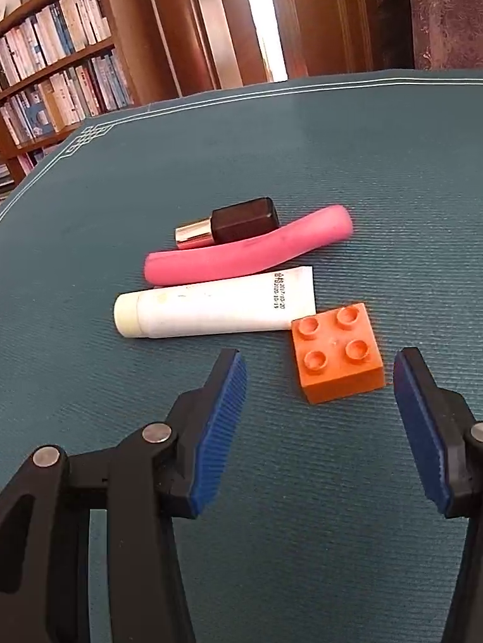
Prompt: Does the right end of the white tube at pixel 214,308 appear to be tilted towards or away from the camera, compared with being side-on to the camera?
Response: Towards.

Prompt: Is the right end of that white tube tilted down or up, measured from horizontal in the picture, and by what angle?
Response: Up by 7 degrees.

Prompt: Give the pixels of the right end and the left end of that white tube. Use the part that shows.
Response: 315,295 and 114,319

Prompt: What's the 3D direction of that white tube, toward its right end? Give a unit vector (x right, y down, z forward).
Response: (0.97, -0.12, -0.19)

